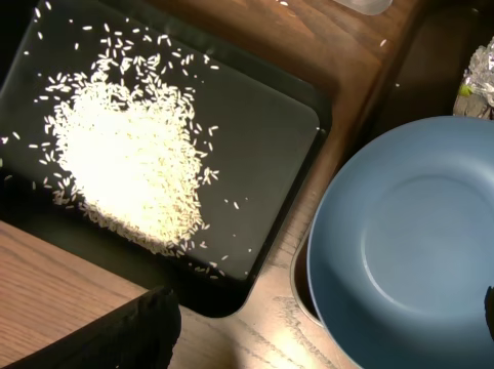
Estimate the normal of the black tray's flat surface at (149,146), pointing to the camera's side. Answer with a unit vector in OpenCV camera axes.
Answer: (-0.24, 0.07, -0.97)
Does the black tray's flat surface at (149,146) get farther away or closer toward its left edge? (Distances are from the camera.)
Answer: Farther away.
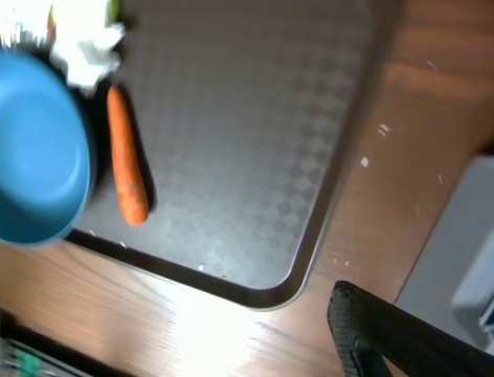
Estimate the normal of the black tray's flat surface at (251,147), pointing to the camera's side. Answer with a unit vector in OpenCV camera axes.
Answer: (-0.12, 0.26, -0.96)
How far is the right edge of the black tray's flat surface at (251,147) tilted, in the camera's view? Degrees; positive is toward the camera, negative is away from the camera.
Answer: 6
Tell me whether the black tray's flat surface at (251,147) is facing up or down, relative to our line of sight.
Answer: Down.
